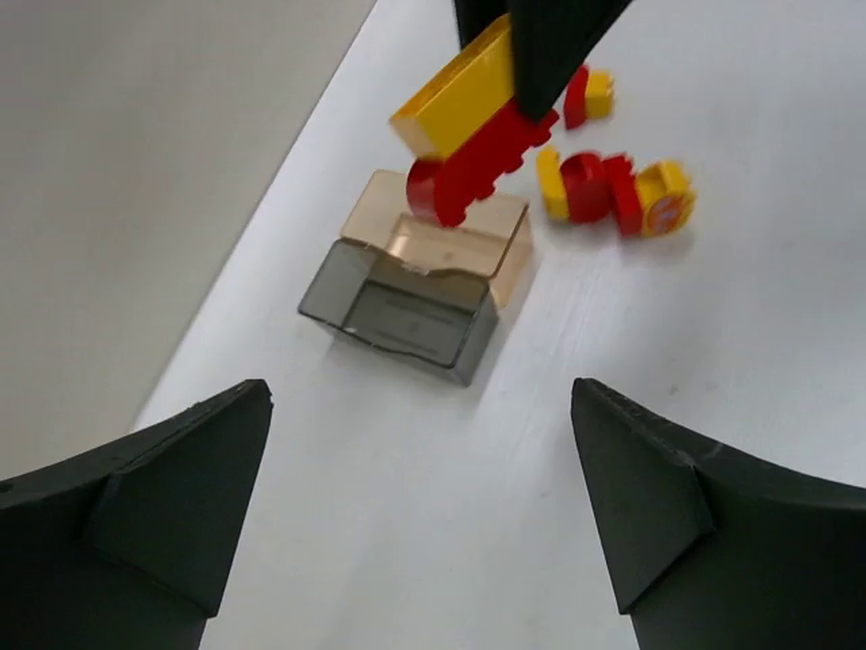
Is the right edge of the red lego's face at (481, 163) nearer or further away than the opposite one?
Further away
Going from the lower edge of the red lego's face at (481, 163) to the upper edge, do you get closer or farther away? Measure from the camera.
Closer
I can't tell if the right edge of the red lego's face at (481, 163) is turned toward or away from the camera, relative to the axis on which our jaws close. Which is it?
Away
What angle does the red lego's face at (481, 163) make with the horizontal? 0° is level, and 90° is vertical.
65°
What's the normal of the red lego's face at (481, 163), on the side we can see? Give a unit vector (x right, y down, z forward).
[0.38, 0.44, -0.81]
